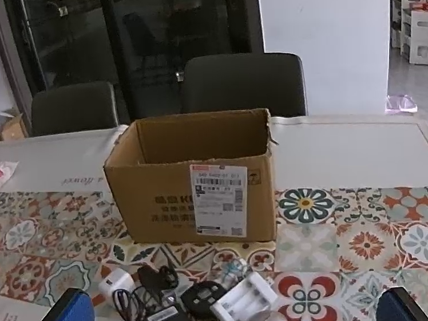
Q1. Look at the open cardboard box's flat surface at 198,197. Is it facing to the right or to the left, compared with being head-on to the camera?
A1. left

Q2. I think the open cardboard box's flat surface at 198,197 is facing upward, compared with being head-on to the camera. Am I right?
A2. nope

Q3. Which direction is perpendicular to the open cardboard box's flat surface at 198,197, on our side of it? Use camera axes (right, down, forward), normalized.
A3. (-0.13, 0.55, -0.82)

